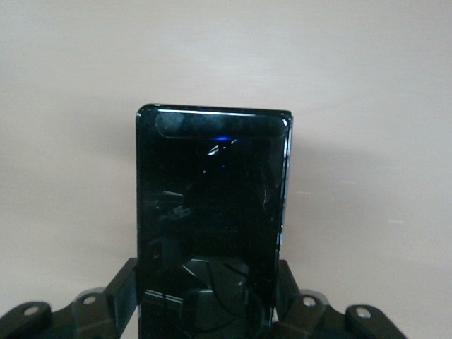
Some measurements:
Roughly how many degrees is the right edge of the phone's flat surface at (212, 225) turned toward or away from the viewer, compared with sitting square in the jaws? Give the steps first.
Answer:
Normal (right, down, forward): [-0.03, 0.19, -0.98]
Line between the fingertips: [1.00, -0.01, 0.00]
Result: 2° toward the viewer.
